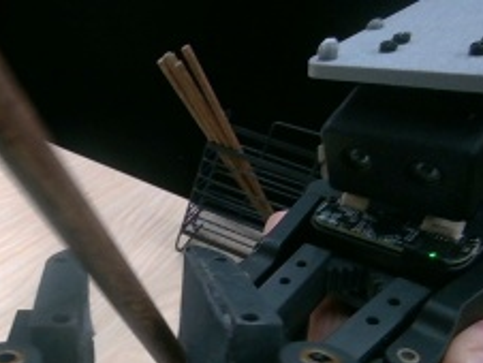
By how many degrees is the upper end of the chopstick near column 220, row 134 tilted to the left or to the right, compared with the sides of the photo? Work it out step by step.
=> Ends: upper column 170, row 50; lower column 269, row 217
Result: Left by 31°
